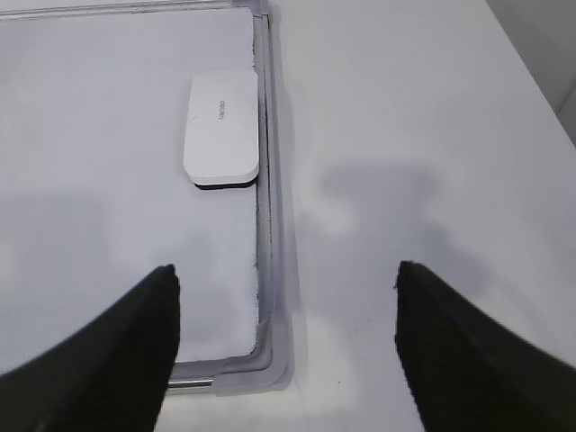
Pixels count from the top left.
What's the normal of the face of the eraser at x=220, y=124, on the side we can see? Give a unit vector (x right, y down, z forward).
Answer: x=-0.03, y=-0.59, z=-0.81
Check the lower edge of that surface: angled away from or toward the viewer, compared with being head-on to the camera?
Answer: Toward
